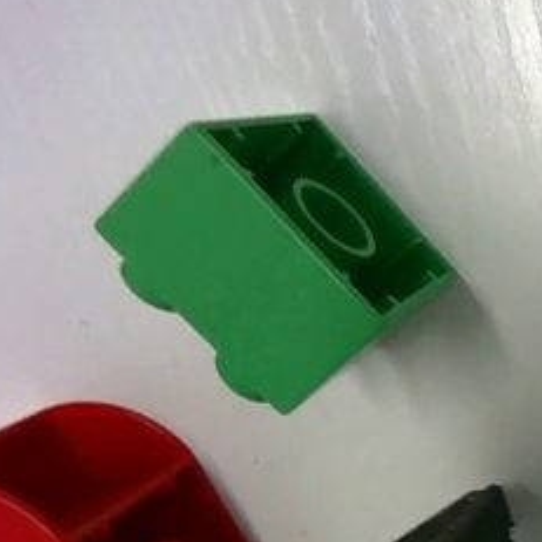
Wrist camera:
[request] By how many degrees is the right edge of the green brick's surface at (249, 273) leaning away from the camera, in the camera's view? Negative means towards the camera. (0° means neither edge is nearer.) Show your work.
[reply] Normal (right, down, forward): (-0.42, 0.21, -0.89)
Result: -26
